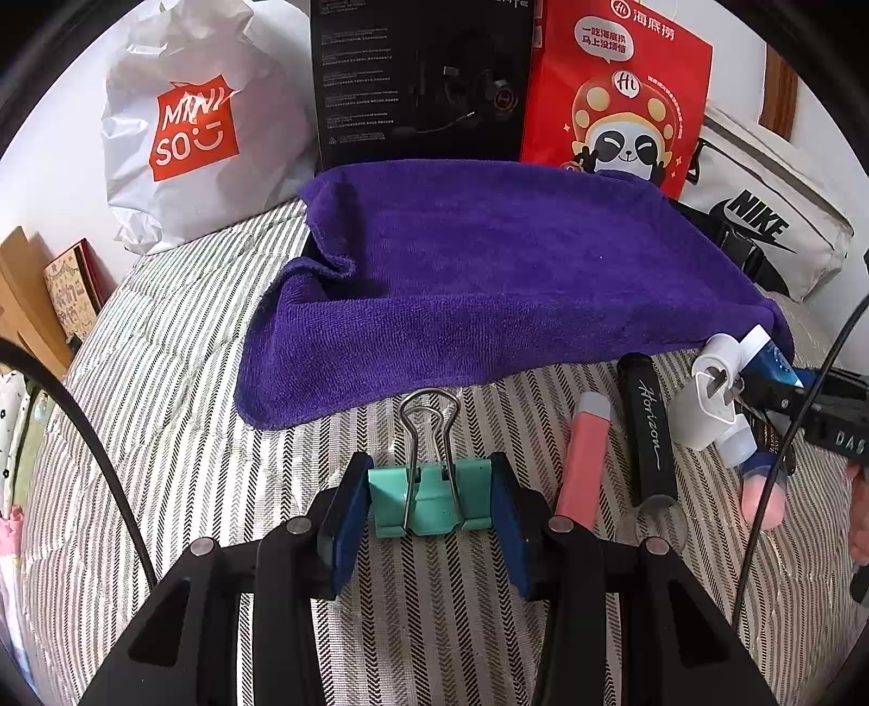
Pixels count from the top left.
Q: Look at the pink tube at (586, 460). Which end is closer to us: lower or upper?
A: The lower end.
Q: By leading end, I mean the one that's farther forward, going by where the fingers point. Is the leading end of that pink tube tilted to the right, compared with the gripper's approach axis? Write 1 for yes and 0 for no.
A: 1
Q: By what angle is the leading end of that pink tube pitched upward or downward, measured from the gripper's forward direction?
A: 38 deg upward.
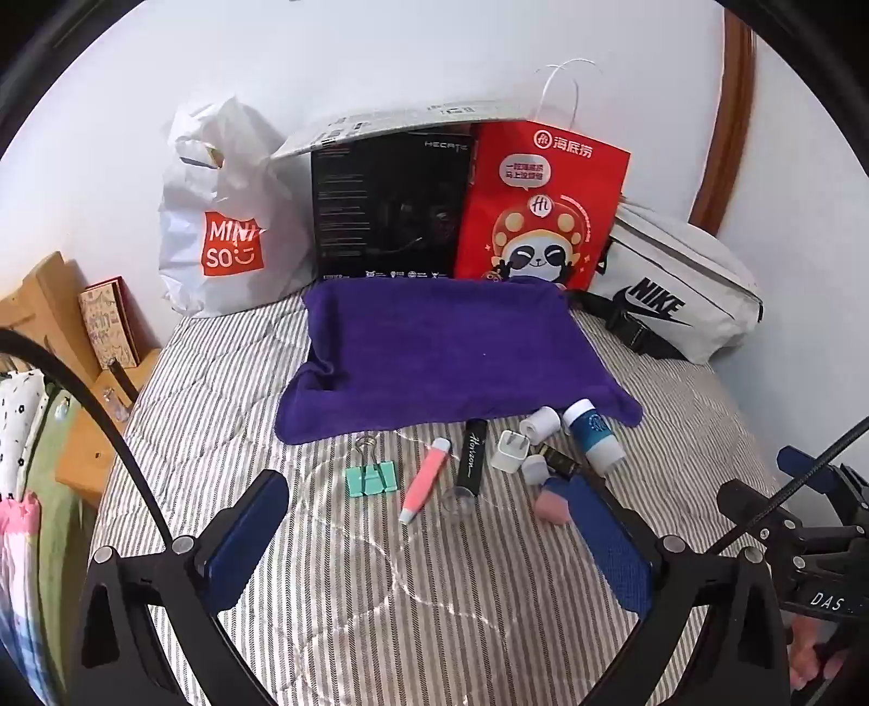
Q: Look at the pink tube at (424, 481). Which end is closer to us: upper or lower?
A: The lower end.
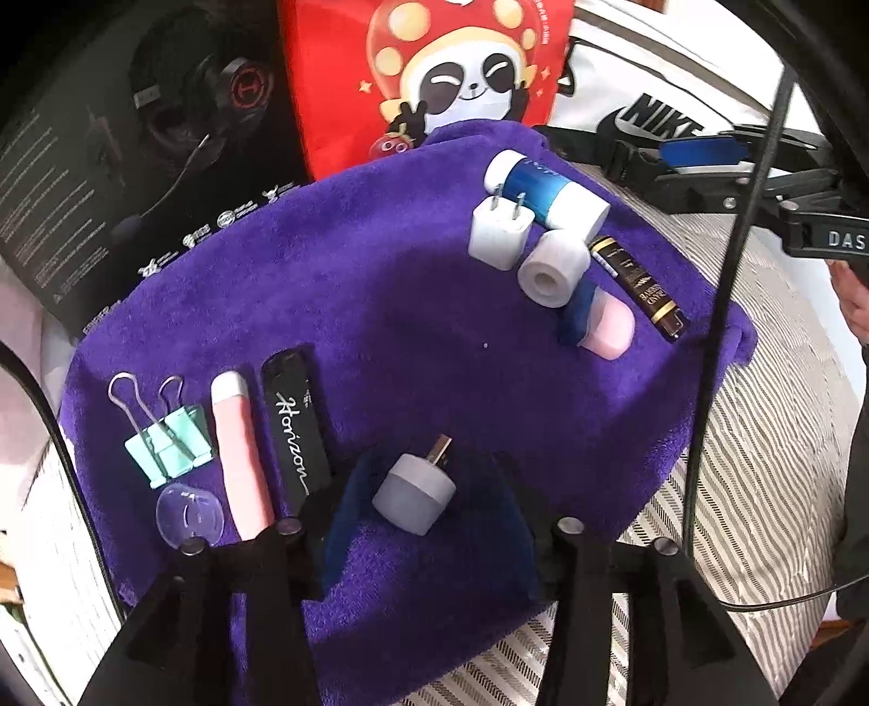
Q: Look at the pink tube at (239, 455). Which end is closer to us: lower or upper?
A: The lower end.
